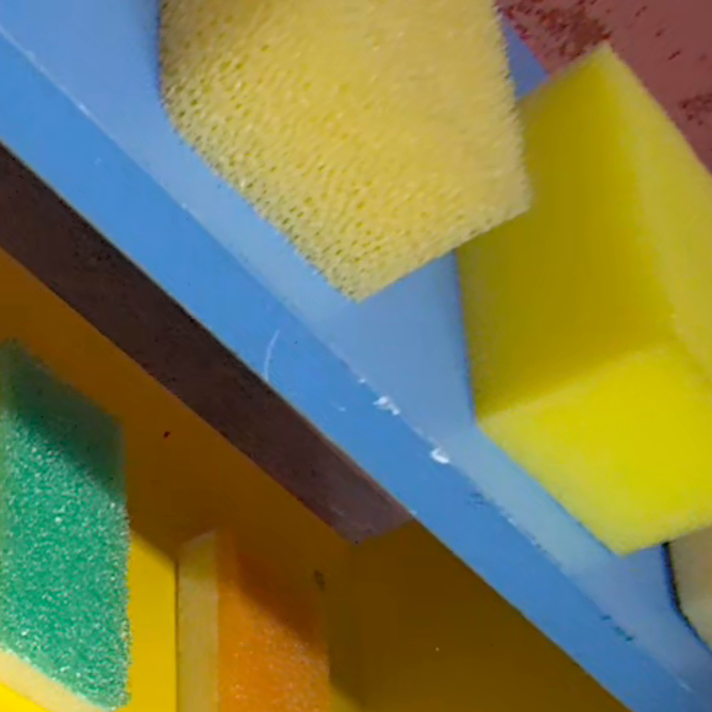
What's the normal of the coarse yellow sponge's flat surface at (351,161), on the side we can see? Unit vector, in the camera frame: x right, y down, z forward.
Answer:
(0.20, 0.71, -0.67)
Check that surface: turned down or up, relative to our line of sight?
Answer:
down
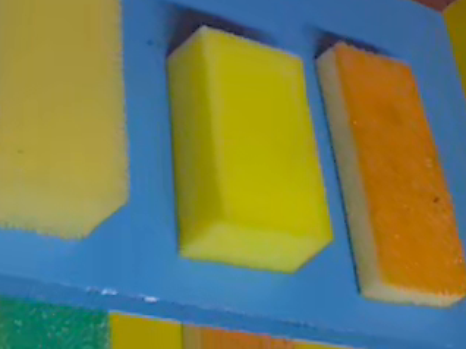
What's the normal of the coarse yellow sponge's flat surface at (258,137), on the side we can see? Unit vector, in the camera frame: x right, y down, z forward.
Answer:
(0.64, -0.43, -0.64)
